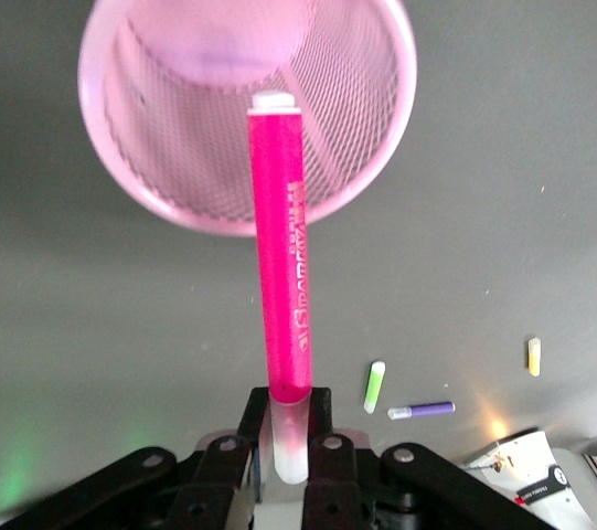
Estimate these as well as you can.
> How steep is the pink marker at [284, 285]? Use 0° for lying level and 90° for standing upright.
28°
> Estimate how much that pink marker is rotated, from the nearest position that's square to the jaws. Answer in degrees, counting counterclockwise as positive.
0
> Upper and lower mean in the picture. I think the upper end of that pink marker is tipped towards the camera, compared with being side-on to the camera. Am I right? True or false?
true
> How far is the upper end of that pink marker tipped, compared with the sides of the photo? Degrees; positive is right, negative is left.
-3
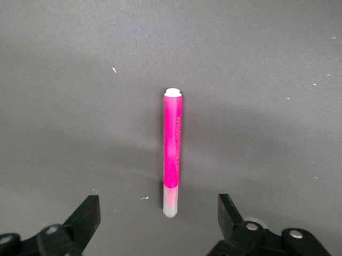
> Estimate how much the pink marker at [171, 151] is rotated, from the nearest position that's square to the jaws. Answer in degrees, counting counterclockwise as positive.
-3
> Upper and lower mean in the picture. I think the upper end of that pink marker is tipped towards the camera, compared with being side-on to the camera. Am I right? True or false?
true
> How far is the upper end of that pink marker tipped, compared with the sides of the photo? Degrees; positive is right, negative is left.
2
